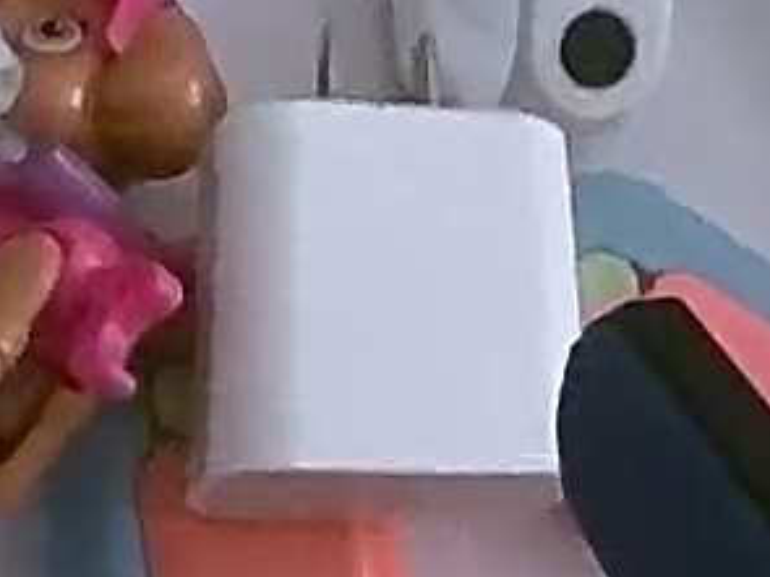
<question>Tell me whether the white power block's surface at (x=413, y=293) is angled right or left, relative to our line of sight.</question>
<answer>Right.</answer>
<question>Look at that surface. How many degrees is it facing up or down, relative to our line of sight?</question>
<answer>19° up.</answer>
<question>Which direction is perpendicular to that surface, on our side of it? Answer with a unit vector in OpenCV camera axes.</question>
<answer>[0.28, -0.31, -0.91]</answer>
